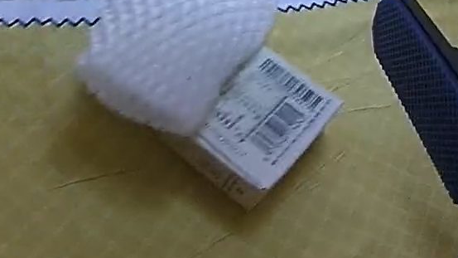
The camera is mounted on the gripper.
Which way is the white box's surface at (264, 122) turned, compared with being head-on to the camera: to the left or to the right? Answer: right
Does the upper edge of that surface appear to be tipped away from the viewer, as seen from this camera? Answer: yes
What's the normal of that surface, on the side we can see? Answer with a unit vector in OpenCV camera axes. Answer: [0.25, -0.47, -0.85]
